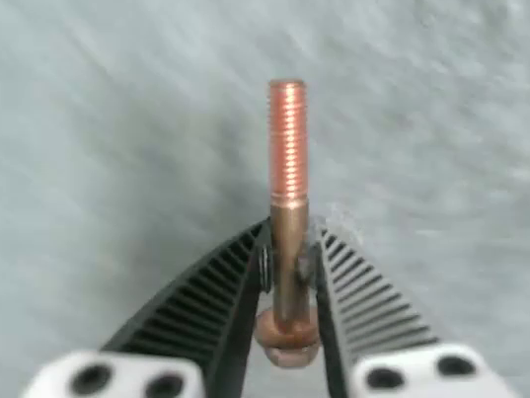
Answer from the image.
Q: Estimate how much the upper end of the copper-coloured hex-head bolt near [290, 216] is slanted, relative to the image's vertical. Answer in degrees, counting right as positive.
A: -1
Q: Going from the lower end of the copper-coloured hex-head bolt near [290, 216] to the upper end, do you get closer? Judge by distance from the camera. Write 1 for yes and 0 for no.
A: 1
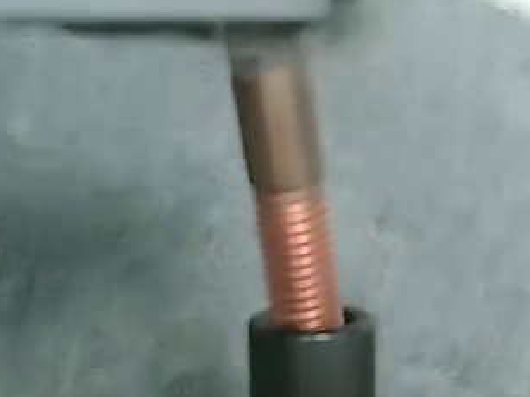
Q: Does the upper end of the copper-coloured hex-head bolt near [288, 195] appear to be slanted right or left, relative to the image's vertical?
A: left
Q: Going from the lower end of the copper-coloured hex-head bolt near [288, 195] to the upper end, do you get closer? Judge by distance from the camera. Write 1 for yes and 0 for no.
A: 1
